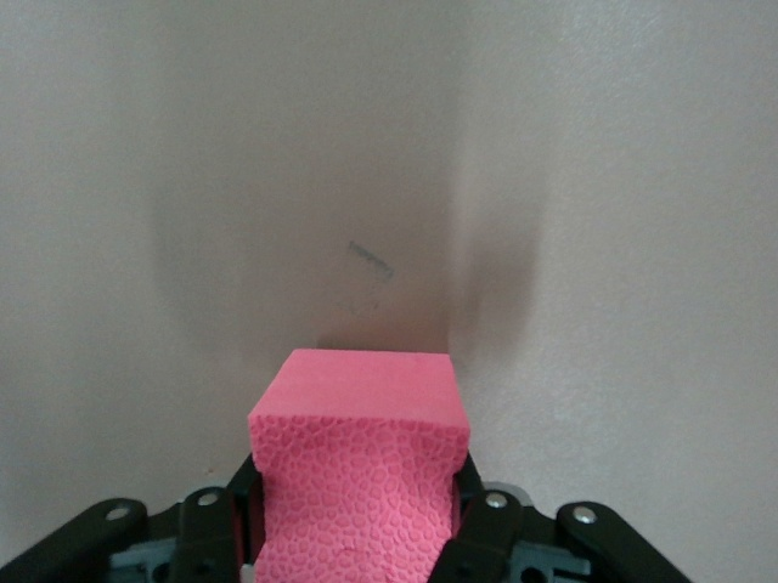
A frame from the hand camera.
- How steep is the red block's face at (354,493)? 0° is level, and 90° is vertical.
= 8 degrees.
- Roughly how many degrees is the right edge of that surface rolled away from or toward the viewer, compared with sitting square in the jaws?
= 1 degree toward the viewer.
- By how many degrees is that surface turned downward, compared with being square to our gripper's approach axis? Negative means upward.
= 2
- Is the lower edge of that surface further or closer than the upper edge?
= Further.
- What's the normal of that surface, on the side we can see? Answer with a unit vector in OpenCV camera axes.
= (-0.03, 0.11, -0.99)
